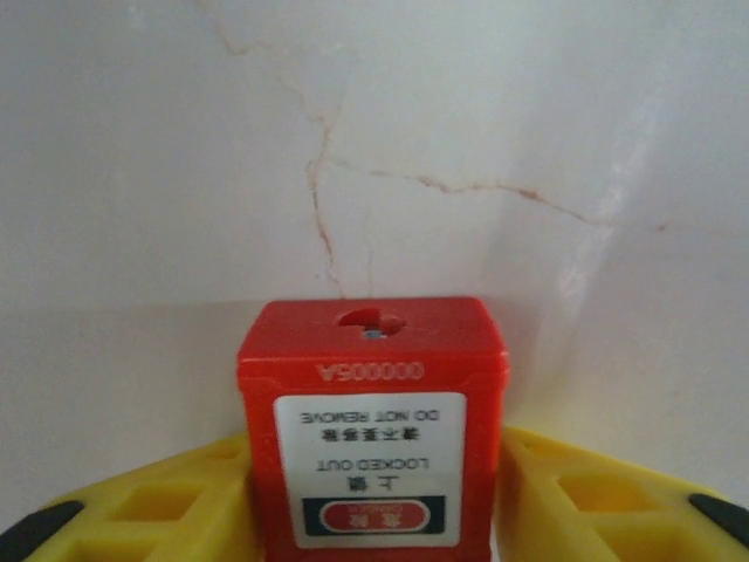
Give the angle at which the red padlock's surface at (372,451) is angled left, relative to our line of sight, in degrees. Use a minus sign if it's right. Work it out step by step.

Normal (right, down, forward): [-0.02, 0.36, -0.93]
Result: 2

